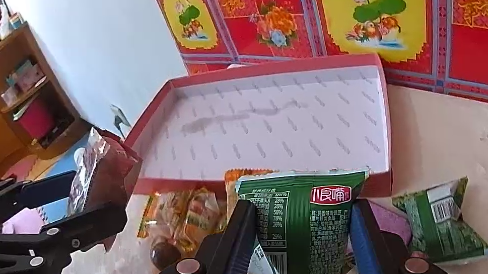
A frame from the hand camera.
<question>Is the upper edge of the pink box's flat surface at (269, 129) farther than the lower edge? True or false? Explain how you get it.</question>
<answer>Normal (right, down, forward): [-0.32, -0.70, -0.63]
Result: true</answer>
